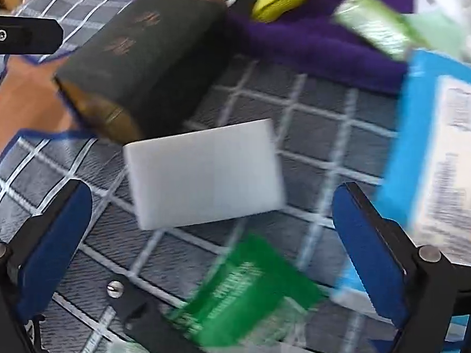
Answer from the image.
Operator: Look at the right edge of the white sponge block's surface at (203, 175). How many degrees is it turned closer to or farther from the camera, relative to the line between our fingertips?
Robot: Closer by 4°
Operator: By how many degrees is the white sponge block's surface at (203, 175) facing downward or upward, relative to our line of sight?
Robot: Down by 7°
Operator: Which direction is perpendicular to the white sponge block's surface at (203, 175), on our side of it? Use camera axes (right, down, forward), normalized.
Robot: [0.01, 0.12, -0.99]
